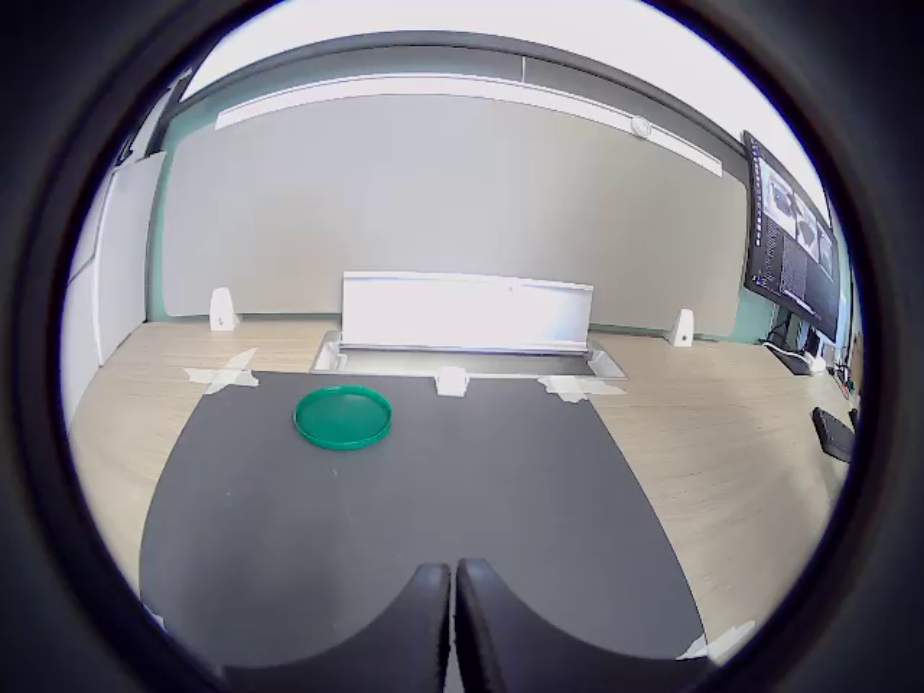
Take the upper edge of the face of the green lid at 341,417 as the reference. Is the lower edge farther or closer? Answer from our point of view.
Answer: closer
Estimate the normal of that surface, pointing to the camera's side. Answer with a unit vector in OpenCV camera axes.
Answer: x=0.08, y=-0.90, z=-0.43
